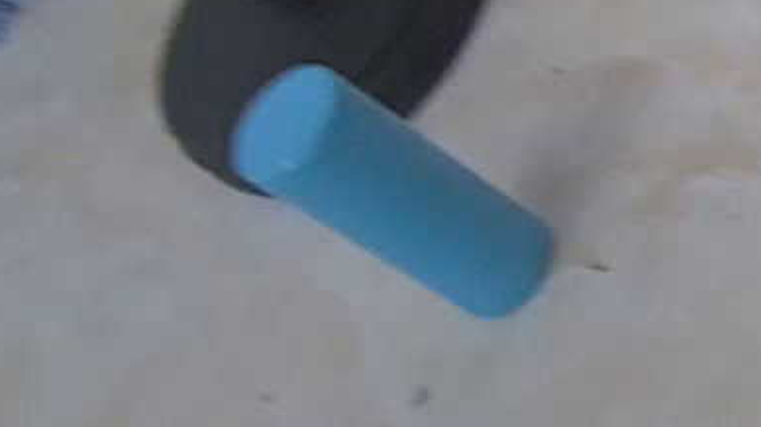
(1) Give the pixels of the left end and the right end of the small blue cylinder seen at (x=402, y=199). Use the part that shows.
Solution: (x=250, y=102) and (x=537, y=286)
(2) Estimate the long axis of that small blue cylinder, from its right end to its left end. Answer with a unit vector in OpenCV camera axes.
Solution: [-0.77, -0.50, -0.39]
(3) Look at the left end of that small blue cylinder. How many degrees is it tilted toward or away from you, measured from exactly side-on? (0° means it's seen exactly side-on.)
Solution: toward me by 23 degrees
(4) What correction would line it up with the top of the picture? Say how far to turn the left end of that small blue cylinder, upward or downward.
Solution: turn it downward by 33 degrees
